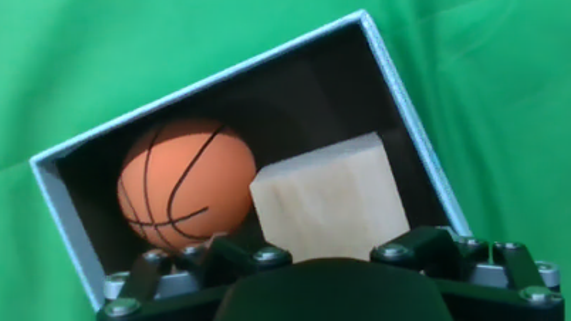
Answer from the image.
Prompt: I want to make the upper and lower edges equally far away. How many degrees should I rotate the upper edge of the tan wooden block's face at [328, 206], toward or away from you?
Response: Turn it away from me by 9 degrees

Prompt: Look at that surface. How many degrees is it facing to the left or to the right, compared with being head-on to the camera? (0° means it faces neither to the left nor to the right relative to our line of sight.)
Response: To the left by 1 degree

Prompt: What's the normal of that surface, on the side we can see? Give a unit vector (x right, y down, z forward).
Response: (-0.09, 0.08, -0.99)

